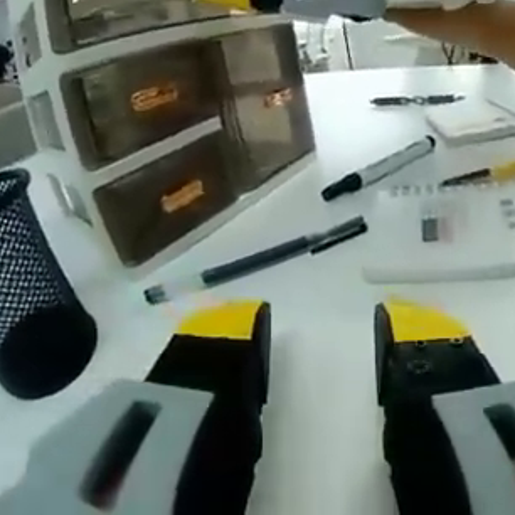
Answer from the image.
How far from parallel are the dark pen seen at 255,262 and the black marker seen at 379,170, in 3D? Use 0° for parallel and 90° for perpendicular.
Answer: 15 degrees
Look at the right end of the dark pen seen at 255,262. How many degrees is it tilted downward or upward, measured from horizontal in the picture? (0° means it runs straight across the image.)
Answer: 19 degrees up
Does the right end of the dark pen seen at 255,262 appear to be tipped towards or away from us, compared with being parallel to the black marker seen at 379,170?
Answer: towards
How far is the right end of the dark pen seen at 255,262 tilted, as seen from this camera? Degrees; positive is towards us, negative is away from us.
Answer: 0
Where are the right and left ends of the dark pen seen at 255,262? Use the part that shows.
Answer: 365,221 and 144,296
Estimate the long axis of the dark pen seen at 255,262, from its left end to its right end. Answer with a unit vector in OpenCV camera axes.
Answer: (0.94, -0.33, 0.01)
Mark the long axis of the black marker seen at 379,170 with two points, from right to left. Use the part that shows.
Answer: 435,141 and 321,197
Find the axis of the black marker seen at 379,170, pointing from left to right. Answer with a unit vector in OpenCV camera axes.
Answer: (0.88, -0.42, 0.24)
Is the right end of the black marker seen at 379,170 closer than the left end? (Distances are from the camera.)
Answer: no
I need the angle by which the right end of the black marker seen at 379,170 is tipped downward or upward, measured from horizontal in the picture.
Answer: 26 degrees up
